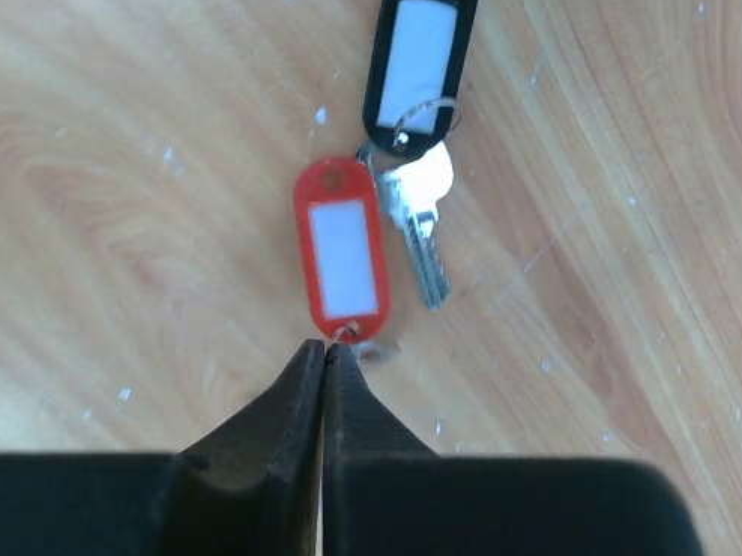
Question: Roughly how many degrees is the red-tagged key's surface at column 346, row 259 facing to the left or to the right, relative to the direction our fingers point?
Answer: To the right by 1 degree.

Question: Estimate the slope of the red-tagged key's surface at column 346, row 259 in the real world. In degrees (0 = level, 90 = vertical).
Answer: 6 degrees.

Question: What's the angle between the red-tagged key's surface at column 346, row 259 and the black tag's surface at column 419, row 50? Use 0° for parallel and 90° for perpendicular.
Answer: 2 degrees.

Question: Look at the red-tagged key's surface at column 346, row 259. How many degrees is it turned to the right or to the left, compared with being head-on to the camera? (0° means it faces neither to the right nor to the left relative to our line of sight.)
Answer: To the right by 1 degree.

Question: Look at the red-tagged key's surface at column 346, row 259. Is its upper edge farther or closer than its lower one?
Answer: Closer.

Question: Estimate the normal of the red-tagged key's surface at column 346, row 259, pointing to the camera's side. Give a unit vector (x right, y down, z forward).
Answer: [0.05, 0.34, -0.94]

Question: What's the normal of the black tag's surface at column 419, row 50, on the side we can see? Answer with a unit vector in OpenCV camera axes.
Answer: [0.06, 0.37, -0.92]

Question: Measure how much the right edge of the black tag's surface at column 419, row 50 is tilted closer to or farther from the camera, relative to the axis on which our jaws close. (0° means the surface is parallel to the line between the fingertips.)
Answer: Farther from the camera by 2 degrees.

